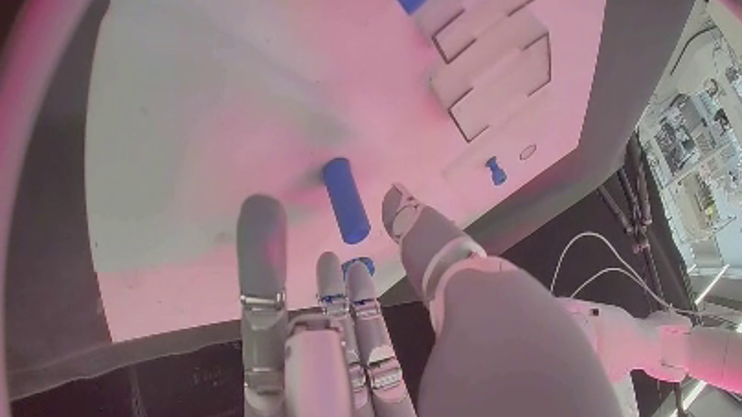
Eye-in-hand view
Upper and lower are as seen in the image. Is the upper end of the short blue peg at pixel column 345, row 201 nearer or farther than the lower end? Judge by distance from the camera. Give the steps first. Ends: upper column 332, row 159; lower column 359, row 242
Axis, lower to upper (right, down, forward): x=-0.36, y=-0.78, z=0.52
Result: farther
